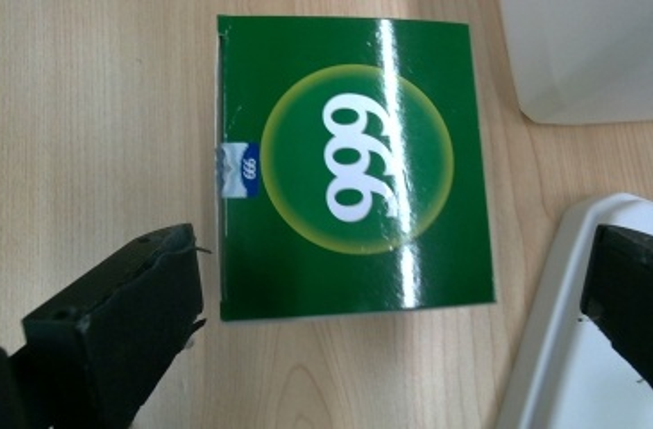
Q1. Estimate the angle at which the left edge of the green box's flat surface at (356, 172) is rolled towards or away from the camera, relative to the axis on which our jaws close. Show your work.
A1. Normal (right, down, forward): x=0.03, y=-0.12, z=-0.99
Line between the fingertips: x=1.00, y=0.01, z=-0.08
Result: 6 degrees towards the camera

